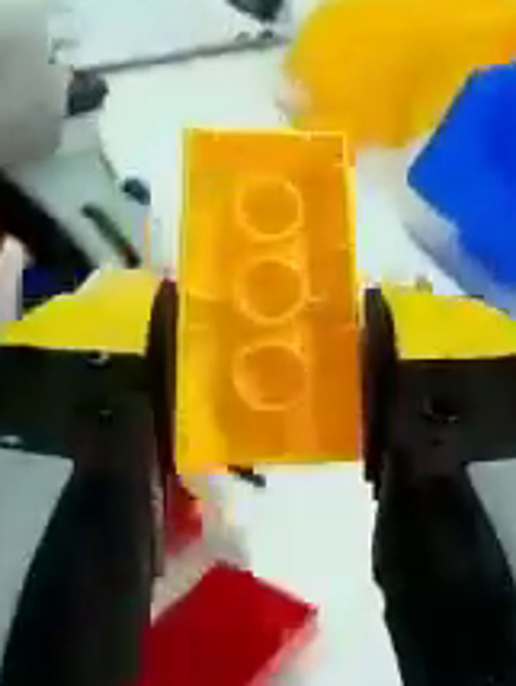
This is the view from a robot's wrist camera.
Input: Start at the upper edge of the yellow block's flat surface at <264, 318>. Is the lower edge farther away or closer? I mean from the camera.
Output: closer
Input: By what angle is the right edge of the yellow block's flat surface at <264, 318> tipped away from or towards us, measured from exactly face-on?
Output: away by 3 degrees
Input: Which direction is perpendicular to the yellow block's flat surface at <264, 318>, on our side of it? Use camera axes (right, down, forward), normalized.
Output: (0.04, -0.21, -0.98)
